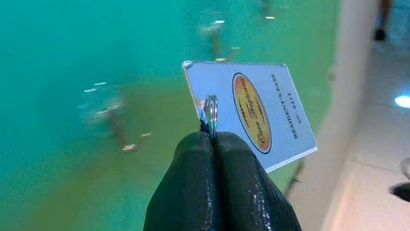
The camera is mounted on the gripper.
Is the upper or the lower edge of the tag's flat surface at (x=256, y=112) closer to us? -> lower
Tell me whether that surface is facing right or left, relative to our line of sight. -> right
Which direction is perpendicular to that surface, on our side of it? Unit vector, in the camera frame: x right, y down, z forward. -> (0.67, -0.31, -0.68)
